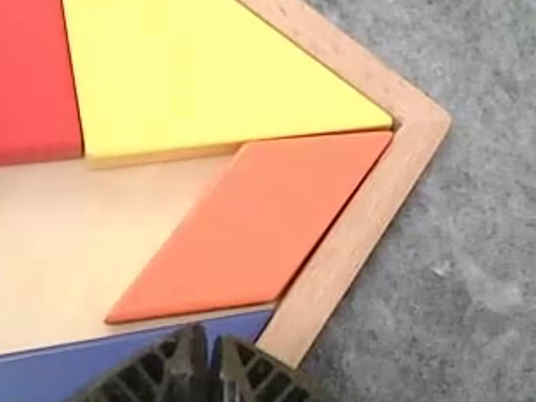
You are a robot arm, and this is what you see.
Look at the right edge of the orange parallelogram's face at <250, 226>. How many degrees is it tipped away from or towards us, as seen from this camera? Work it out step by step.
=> Normal (right, down, forward): x=0.21, y=-0.25, z=-0.95
Result: 11 degrees away
